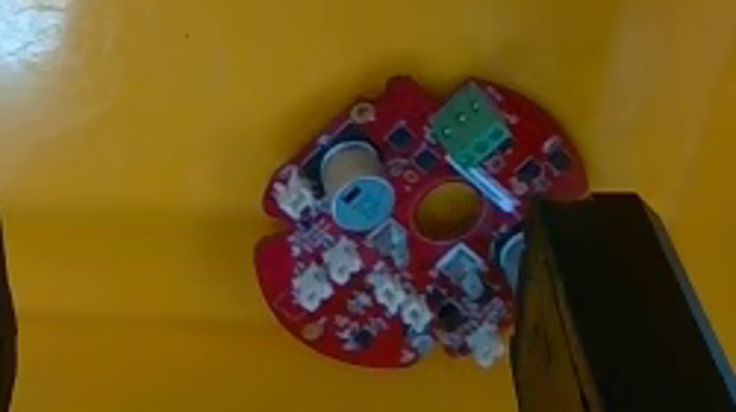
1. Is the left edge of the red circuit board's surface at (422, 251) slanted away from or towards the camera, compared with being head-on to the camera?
towards
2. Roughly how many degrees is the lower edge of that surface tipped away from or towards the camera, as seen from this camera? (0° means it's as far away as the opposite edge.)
41° away
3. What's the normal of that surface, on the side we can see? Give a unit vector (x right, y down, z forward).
[0.24, 0.61, -0.75]
